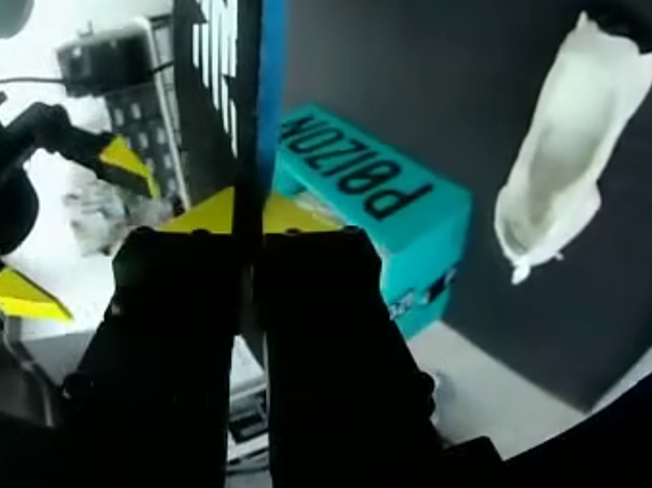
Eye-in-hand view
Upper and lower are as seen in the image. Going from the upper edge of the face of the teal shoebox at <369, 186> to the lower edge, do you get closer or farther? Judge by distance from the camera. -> closer
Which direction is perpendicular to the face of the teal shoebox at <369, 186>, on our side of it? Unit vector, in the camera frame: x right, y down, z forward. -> (-0.02, -0.69, -0.72)
